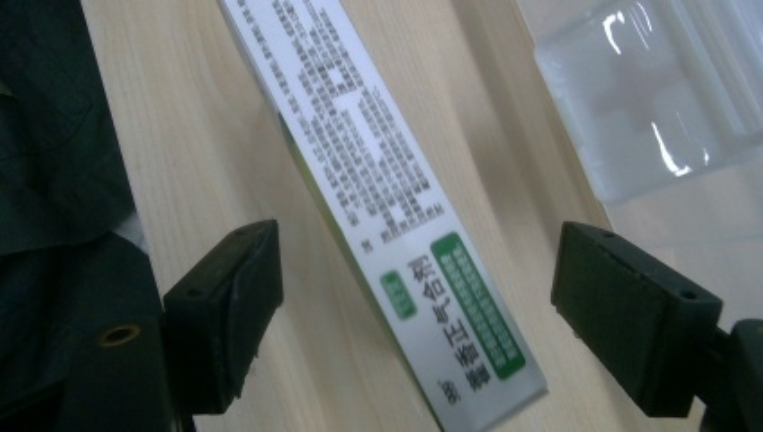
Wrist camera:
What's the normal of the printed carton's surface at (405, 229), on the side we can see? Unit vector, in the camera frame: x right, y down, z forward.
(0.13, -0.11, -0.99)
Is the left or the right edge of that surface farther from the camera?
Right.
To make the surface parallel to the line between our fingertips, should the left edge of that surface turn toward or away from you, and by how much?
Turn it away from me by 7°.
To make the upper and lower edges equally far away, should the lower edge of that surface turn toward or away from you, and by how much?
Turn it away from me by 4°.
